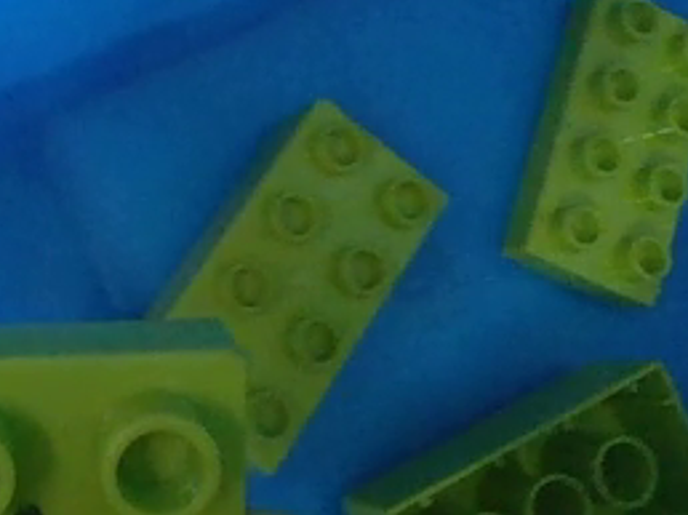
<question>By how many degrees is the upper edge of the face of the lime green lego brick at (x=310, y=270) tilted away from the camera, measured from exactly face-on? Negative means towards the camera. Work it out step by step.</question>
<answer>Normal (right, down, forward): [0.44, -0.11, -0.89]
Result: 6</answer>
